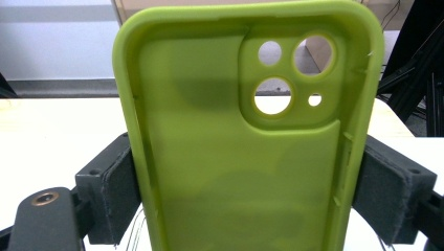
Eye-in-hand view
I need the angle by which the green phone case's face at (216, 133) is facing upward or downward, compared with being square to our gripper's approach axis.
Upward by 1°
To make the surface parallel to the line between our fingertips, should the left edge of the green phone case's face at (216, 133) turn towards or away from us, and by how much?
Turn it towards us by 1°
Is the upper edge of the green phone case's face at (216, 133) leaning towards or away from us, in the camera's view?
Towards us
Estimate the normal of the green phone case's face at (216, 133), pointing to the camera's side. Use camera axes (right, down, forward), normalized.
x=0.00, y=0.30, z=-0.95
